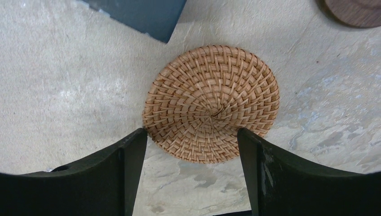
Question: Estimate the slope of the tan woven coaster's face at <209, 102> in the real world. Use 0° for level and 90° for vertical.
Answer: 2°.

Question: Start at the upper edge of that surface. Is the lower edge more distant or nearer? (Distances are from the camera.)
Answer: More distant.

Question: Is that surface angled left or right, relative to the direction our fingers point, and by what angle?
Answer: Right by 4°.

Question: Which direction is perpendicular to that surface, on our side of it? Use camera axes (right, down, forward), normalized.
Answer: x=0.04, y=0.49, z=-0.87

